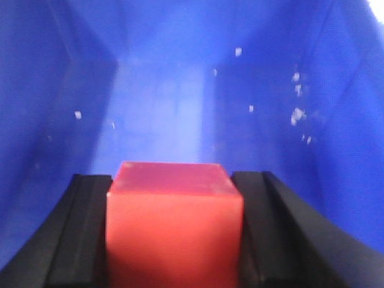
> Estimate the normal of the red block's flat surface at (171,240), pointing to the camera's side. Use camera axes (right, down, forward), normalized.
(0.10, 0.17, -0.98)
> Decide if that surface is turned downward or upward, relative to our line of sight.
down
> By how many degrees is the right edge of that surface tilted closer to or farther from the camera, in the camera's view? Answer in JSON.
{"direction": "farther", "degrees": 3}
